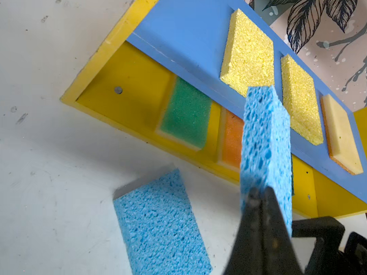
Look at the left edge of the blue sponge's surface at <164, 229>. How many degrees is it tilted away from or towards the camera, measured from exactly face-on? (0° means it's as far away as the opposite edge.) 30 degrees towards the camera.
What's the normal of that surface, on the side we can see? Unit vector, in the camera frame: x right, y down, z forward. (0.54, -0.31, -0.78)
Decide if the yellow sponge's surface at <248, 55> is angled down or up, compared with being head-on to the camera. Up.
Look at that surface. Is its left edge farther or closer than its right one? Closer.
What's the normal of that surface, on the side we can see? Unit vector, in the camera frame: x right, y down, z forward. (0.54, -0.30, -0.79)
